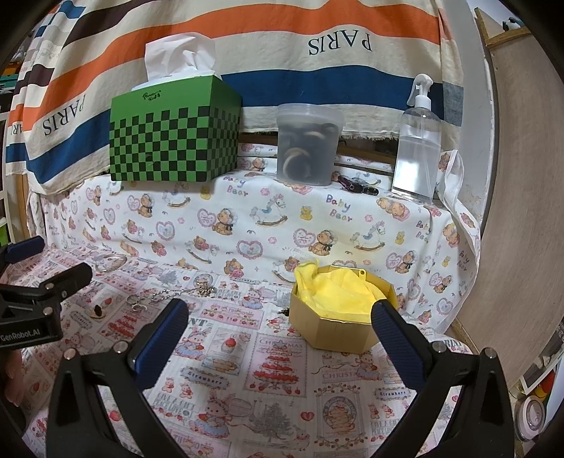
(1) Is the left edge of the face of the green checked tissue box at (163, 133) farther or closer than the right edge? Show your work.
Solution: Normal (right, down, forward): (-0.08, 0.39, -0.92)
Result: farther
